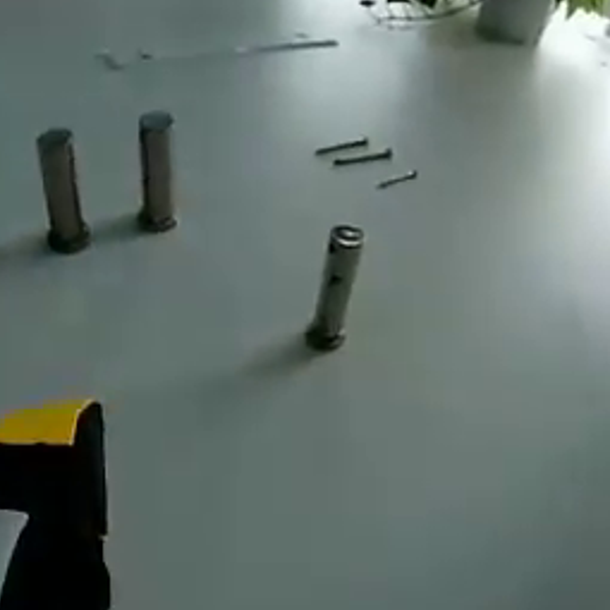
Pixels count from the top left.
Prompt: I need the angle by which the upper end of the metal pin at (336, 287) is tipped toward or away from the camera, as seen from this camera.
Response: toward the camera by 44 deg

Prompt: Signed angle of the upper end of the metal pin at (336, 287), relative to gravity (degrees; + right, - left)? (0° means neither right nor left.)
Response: 0

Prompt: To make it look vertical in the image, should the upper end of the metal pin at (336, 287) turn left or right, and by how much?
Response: turn it left by 12 deg

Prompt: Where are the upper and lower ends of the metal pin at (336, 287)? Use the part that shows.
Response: (349, 225) and (322, 349)

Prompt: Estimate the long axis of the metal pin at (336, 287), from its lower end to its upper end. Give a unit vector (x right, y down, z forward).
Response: x=0.12, y=-0.68, z=-0.72

